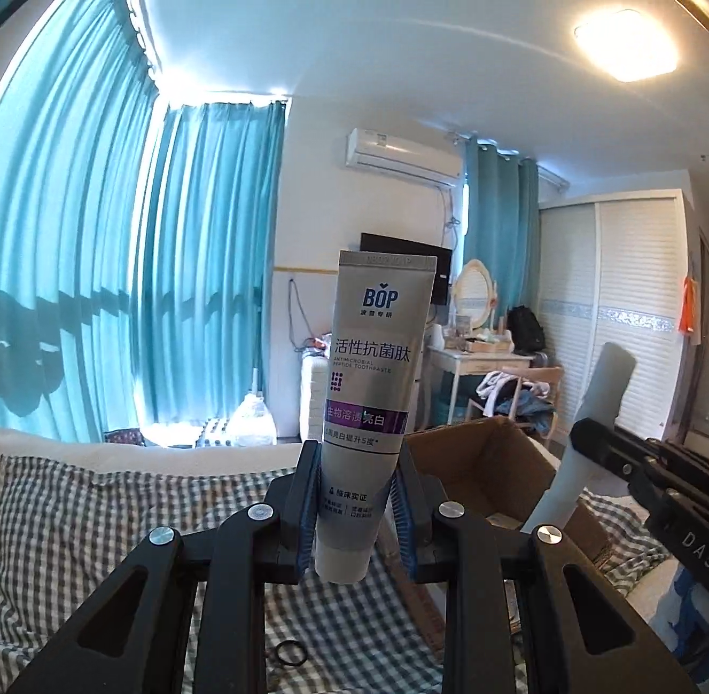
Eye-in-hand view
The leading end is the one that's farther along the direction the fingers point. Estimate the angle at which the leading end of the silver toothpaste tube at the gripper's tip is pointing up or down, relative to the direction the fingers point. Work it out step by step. Ends: upper (390, 250); lower (335, 583)
Axis, lower to upper (right, down, forward): (0.16, -0.99, 0.07)
Fingers: (-0.02, -0.21, 0.98)
Result: Up by 74°.
